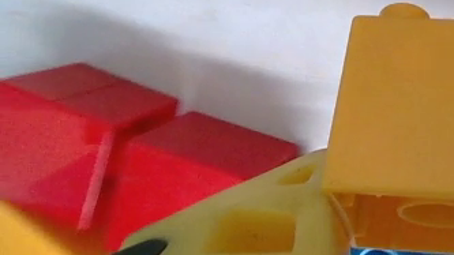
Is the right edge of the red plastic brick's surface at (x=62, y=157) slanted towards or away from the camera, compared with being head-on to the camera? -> Towards
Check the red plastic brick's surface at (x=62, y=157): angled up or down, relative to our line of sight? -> Down
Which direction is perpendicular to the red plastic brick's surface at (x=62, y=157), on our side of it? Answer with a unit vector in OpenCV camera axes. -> [-0.47, 0.26, -0.85]
